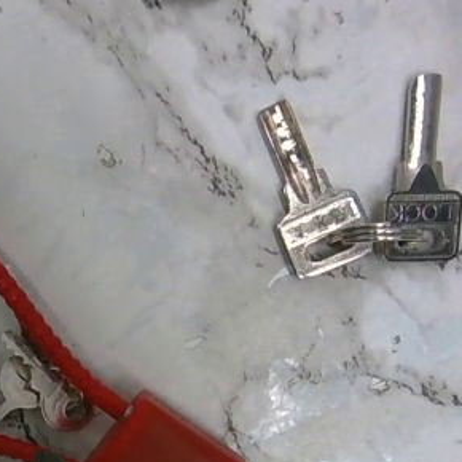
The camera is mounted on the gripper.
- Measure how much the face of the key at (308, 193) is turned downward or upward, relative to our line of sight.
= 8 degrees up
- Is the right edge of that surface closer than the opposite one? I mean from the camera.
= No
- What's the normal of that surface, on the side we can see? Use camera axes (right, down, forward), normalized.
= [0.11, -0.09, -0.99]
